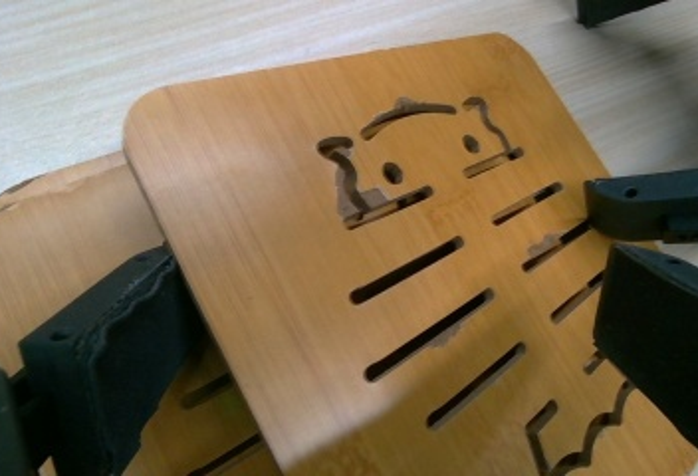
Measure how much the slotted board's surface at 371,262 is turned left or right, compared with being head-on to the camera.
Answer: 26 degrees right.
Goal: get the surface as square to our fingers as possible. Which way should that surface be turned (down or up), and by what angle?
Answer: Turn it 39 degrees down.
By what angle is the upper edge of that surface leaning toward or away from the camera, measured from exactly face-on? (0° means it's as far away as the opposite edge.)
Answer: 18 degrees away from the camera.
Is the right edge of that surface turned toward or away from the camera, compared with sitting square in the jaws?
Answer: Away from the camera.
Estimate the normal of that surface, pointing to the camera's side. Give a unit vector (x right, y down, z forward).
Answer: (0.38, -0.32, -0.87)
